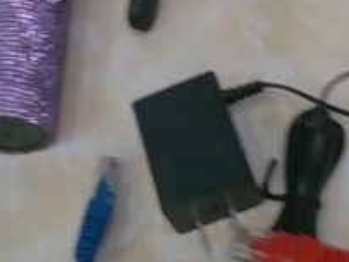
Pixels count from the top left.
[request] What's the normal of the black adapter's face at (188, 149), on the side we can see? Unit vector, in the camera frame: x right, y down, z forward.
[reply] x=-0.26, y=-0.46, z=-0.85
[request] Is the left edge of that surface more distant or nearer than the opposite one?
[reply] more distant
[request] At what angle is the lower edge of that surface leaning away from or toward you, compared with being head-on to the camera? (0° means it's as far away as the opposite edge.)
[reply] toward me by 27°
